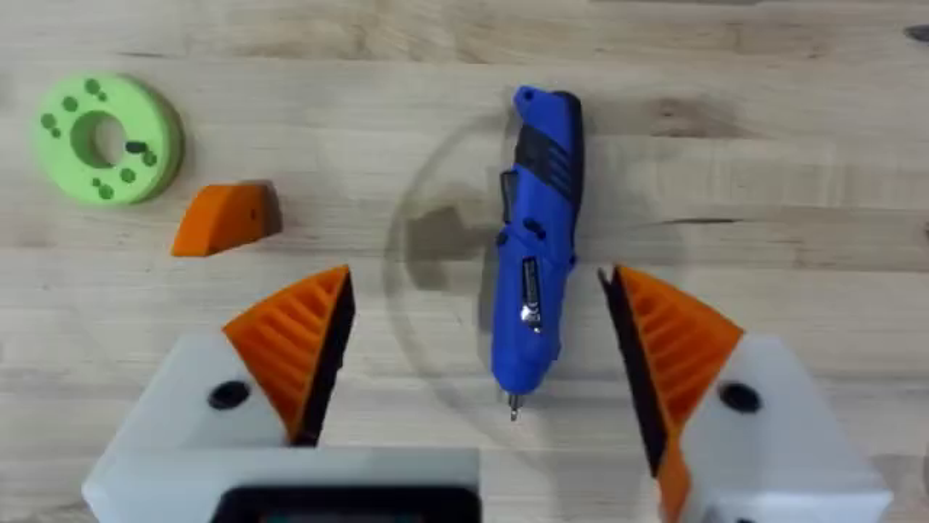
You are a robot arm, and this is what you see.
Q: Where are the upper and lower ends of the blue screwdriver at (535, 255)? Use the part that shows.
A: (557, 88) and (514, 420)
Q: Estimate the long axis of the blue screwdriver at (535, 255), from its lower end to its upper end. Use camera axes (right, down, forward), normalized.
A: (0.11, -0.99, -0.10)
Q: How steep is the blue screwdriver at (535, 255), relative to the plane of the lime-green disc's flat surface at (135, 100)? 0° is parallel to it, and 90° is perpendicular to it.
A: 3°
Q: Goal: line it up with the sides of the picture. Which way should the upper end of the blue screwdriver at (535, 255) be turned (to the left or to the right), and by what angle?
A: Turn it 7° to the left
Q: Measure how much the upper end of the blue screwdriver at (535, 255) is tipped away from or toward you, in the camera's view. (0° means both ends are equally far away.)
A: 4° toward me
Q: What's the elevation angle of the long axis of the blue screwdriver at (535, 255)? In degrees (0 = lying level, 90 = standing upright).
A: 3°
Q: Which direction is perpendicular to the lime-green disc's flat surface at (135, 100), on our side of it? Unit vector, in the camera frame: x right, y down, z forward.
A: (-0.01, 0.15, -0.99)
